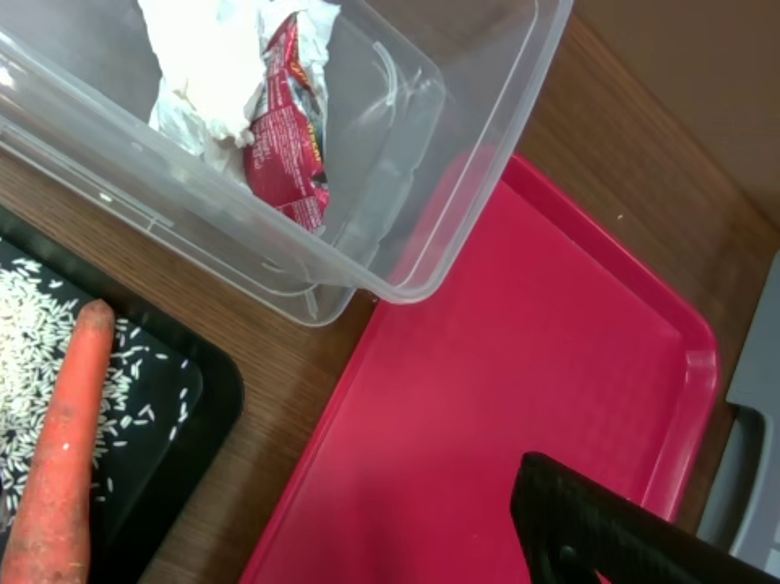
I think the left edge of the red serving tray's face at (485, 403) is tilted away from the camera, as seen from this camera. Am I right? No
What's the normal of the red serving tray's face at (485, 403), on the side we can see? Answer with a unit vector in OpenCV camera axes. (0.55, -0.03, -0.84)
